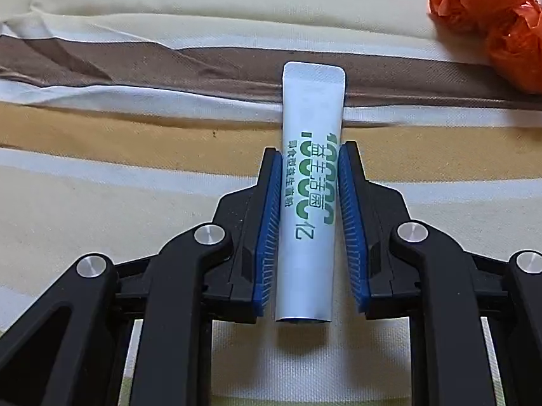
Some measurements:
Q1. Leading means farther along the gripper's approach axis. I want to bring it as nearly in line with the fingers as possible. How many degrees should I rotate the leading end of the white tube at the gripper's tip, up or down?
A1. Turn it down by 35°.

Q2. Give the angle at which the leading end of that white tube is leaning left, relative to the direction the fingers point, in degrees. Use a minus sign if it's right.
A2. -3

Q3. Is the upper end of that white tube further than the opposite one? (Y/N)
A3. Y

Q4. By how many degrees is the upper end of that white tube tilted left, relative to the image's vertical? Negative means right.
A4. -2

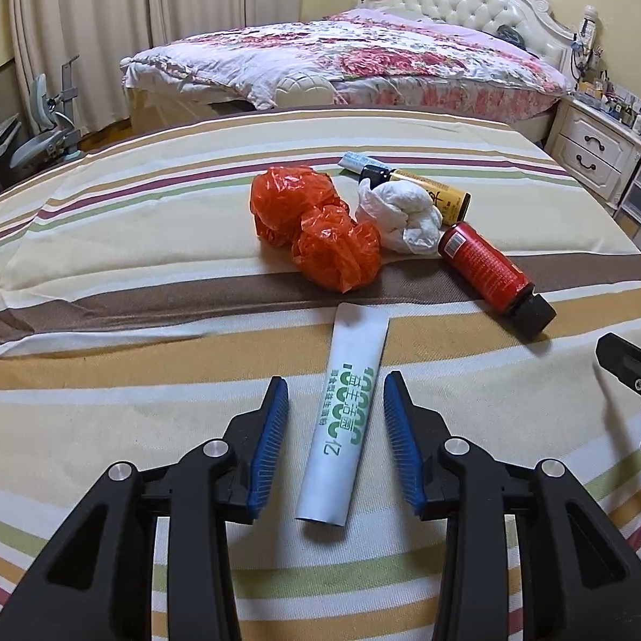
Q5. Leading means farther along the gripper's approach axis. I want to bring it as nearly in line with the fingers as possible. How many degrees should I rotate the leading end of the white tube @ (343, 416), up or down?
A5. Turn it down by 34°.

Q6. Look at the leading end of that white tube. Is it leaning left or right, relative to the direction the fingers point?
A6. Right.

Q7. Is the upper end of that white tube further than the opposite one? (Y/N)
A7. Y

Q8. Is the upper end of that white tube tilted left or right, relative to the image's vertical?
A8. Right.

